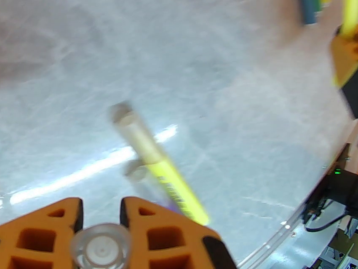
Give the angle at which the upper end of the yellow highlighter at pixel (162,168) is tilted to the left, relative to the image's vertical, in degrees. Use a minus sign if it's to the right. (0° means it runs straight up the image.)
36
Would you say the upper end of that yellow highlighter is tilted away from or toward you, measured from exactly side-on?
toward
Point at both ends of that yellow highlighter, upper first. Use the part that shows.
(118,108) and (204,226)
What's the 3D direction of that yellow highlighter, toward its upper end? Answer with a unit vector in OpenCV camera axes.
[-0.45, -0.70, -0.55]
